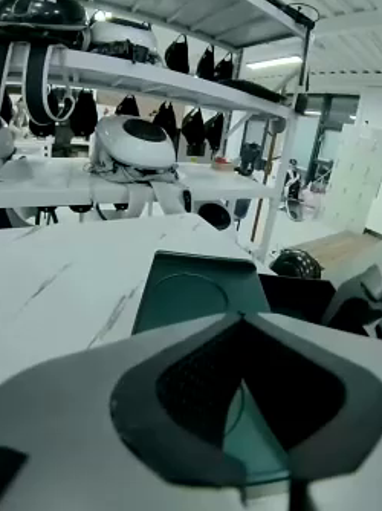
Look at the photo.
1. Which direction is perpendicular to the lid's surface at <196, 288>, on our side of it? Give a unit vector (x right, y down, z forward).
x=0.14, y=-0.81, z=-0.57
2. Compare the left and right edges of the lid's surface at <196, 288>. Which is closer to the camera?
left
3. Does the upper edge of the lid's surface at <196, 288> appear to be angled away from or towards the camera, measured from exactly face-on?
away
